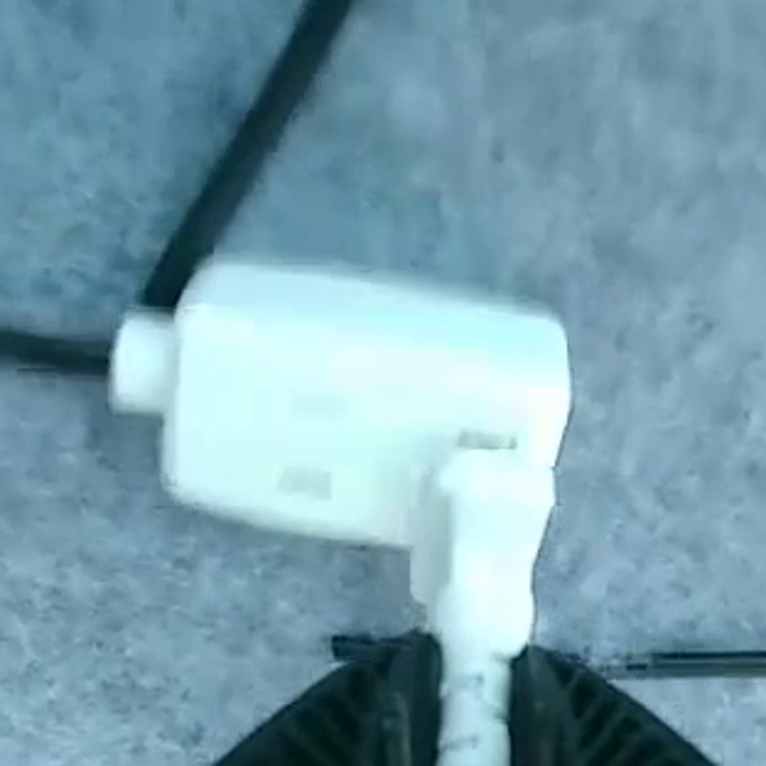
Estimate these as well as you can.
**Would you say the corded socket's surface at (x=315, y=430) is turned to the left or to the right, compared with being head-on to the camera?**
Left

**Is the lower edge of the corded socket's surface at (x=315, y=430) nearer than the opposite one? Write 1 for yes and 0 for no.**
0

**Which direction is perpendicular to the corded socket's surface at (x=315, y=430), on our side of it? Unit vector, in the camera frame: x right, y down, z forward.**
[-0.15, 0.47, -0.87]

